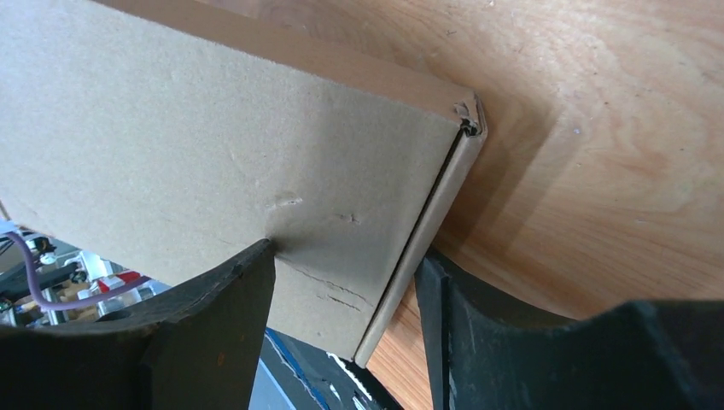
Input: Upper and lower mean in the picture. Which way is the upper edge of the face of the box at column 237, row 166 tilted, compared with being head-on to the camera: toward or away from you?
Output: Toward.
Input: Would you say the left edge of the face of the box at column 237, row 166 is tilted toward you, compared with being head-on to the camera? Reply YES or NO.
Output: NO
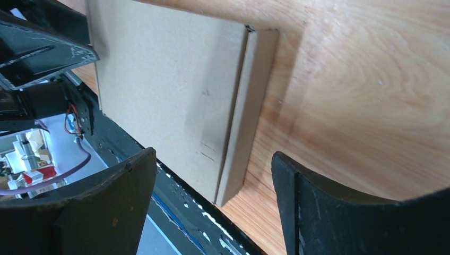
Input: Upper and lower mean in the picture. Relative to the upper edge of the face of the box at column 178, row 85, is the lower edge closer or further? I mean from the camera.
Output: Further.
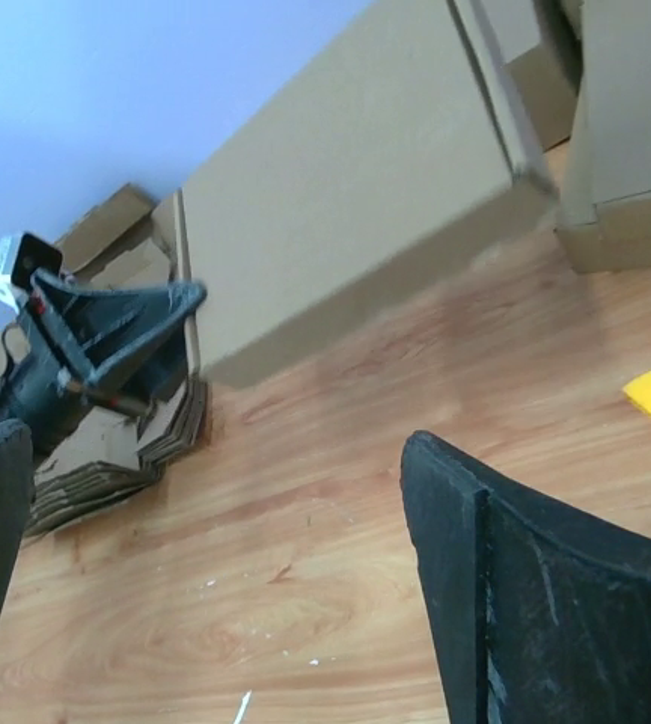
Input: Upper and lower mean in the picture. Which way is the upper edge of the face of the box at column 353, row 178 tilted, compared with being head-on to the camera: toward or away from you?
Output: Away.
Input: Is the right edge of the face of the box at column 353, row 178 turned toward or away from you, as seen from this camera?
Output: Toward.
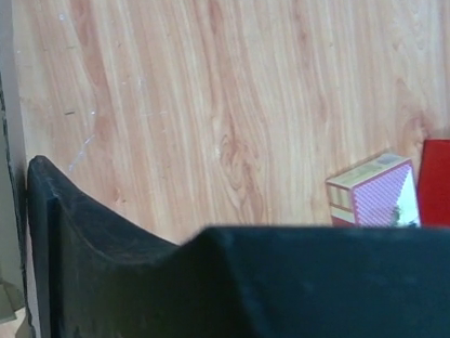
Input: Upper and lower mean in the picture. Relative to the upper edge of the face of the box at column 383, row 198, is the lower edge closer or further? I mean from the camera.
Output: Further.
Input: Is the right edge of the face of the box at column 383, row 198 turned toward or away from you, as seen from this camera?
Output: Away.
